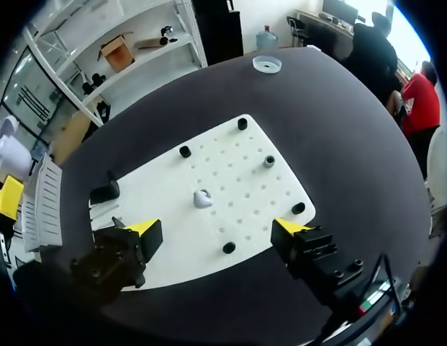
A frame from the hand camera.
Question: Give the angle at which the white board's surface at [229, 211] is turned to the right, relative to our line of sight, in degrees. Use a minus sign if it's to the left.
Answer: -5

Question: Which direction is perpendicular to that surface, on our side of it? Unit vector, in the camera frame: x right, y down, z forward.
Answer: x=-0.12, y=-0.36, z=-0.92

